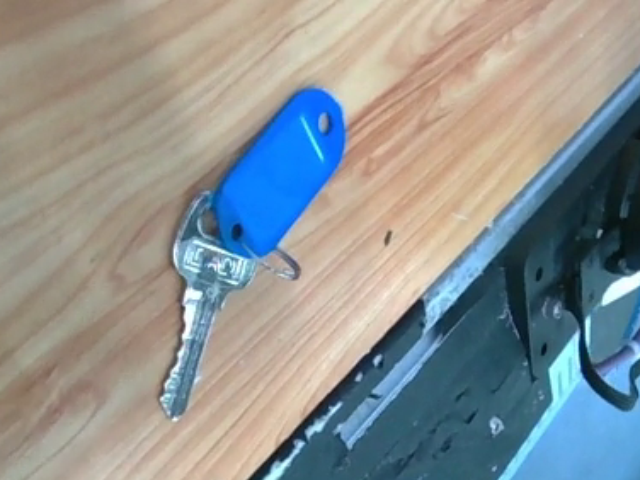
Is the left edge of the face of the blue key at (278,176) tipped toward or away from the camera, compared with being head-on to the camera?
toward the camera
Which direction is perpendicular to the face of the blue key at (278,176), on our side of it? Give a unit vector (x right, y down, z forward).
(0.73, 0.09, -0.68)
